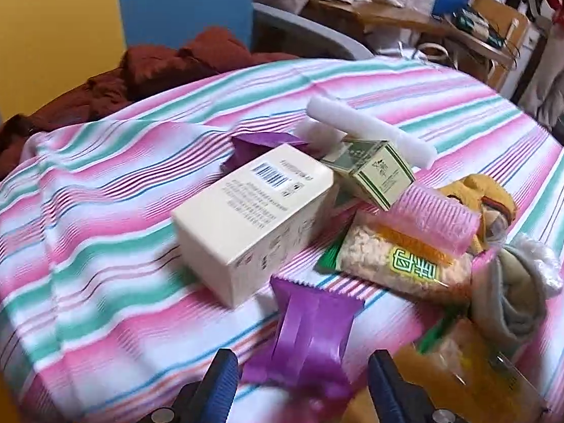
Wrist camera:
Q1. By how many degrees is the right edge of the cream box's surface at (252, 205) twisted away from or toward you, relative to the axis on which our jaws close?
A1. Away from me by 8°.

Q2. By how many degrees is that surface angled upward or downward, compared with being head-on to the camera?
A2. Upward by 42°.

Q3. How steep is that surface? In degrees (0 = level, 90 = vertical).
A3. 2°.

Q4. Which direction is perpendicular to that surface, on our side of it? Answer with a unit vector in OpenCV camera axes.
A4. x=0.10, y=-0.66, z=-0.74

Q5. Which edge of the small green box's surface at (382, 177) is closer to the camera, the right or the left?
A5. The left edge.

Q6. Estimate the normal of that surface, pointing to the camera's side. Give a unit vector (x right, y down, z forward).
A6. x=0.15, y=0.21, z=-0.97

